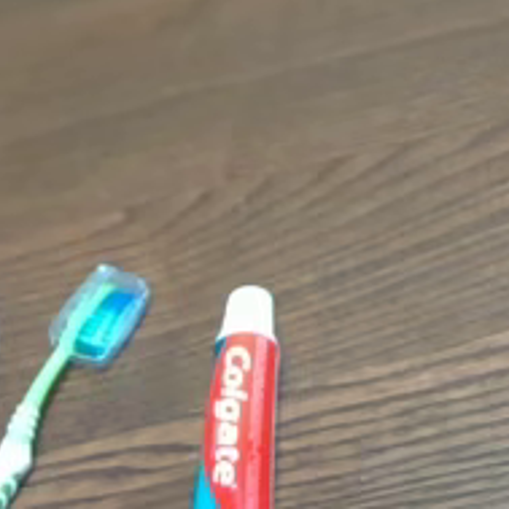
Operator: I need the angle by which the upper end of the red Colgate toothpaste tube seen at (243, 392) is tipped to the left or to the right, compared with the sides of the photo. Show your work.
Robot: Ends: upper (251, 286); lower (235, 507)
Result: to the right by 4°
